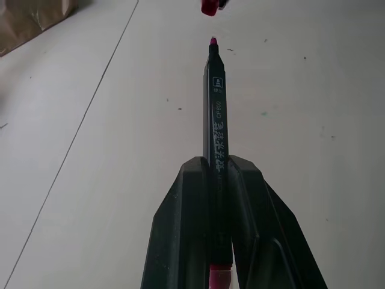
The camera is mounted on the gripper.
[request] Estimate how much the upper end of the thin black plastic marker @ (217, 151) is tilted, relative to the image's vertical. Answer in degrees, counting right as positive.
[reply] -2
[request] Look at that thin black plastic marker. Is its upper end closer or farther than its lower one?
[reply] farther
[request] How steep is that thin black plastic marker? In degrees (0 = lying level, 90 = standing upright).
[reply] 1°
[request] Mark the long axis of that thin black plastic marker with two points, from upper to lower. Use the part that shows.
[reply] (212, 37) and (221, 269)
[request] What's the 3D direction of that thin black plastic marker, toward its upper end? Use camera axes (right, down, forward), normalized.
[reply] (0.01, -0.87, 0.49)
